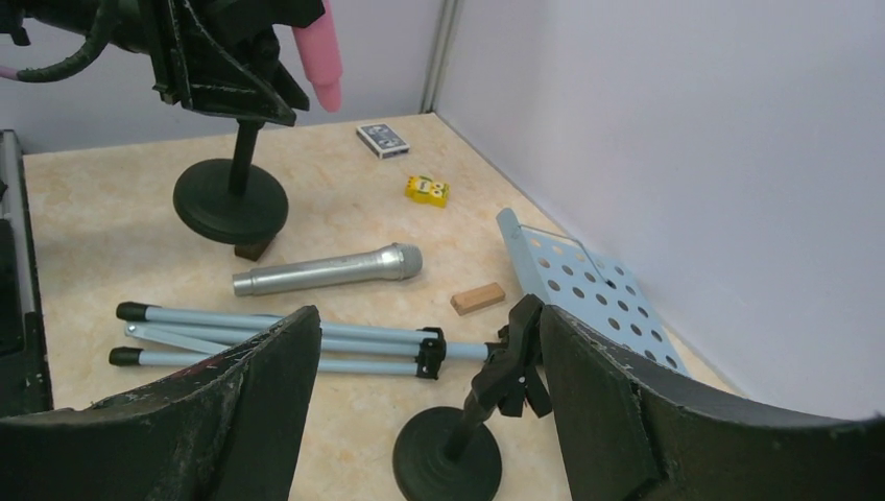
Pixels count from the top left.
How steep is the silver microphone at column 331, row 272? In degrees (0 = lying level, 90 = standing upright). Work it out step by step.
Ends: right column 422, row 258; left column 233, row 287
Axis, left to right (right, down, forward): (0.92, -0.14, 0.36)
Up: (0.23, -0.71, -0.66)
Result: 4°
